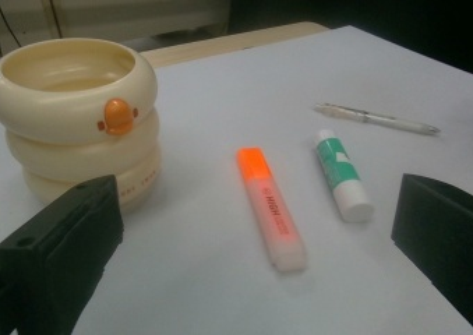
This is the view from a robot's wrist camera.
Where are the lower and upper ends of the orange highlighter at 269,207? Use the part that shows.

294,272 and 246,147

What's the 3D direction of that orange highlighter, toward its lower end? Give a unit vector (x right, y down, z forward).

[0.22, 0.68, -0.69]

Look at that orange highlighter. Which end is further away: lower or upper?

upper

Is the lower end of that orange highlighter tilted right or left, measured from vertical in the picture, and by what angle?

21 deg right

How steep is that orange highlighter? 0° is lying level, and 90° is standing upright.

0 deg

